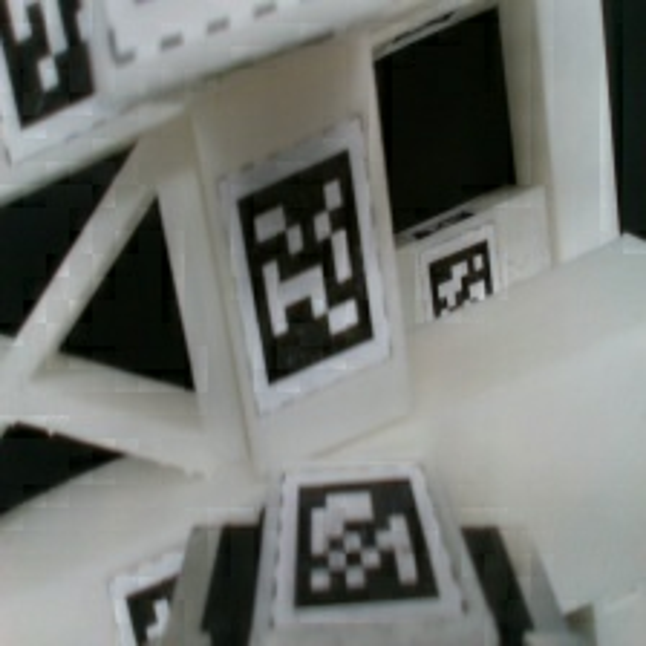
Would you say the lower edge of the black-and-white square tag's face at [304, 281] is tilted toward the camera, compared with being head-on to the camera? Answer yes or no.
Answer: no
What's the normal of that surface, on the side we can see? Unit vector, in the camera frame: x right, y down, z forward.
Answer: [0.01, 0.23, -0.97]
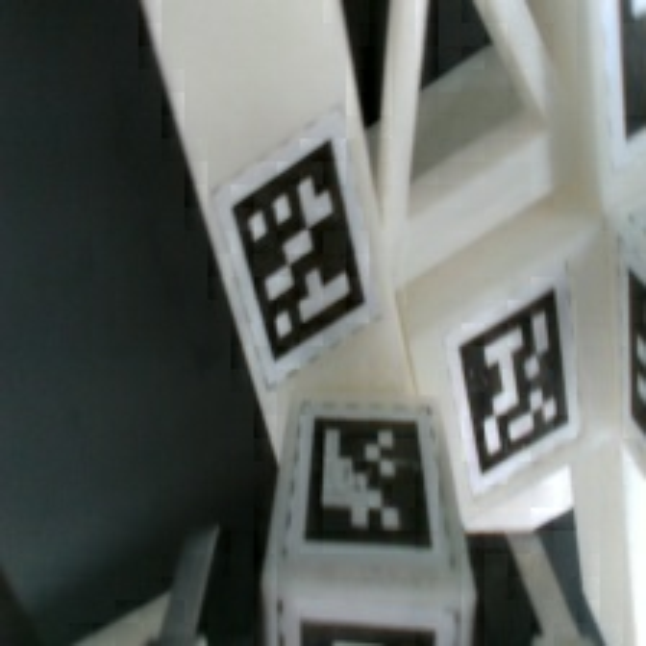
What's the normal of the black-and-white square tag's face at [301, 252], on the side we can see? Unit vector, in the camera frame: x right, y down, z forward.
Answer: [0.05, 0.43, -0.90]
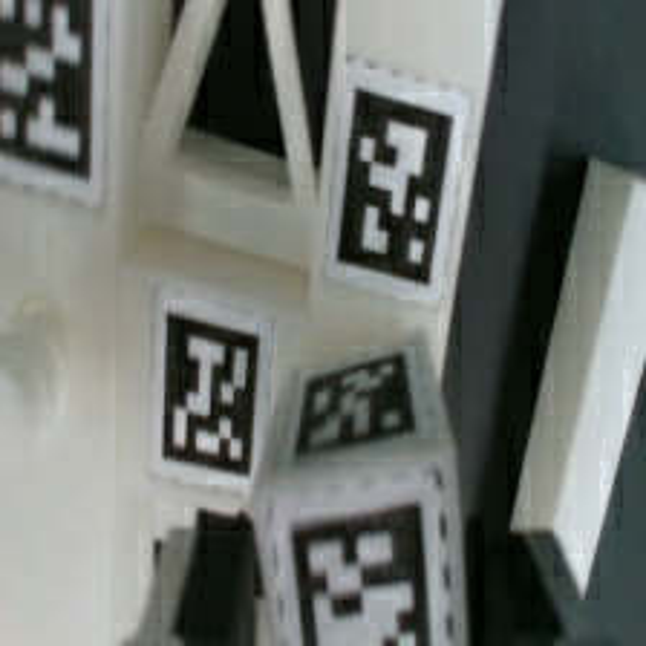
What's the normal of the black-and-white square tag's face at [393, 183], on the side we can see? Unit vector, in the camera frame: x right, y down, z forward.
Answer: [-0.02, 0.34, -0.94]
